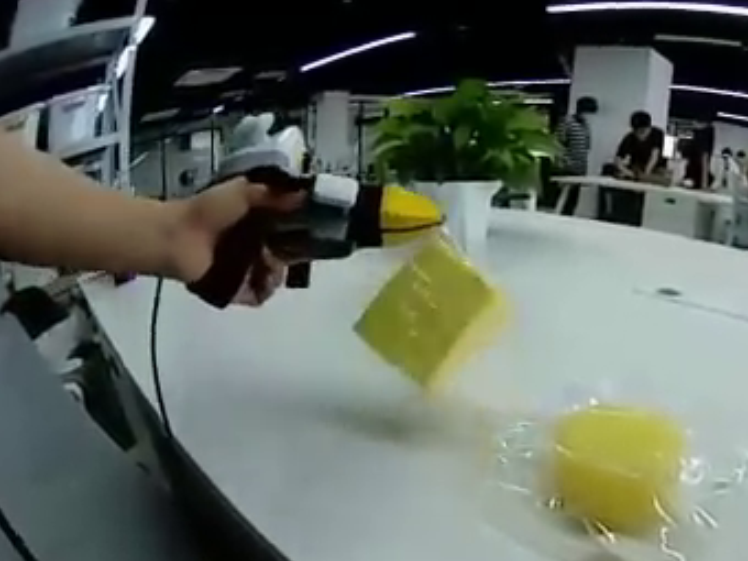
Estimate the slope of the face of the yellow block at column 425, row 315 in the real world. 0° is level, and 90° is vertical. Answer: 66°
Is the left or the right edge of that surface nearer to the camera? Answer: right
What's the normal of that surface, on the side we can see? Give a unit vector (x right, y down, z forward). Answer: [-0.29, -0.14, -0.95]
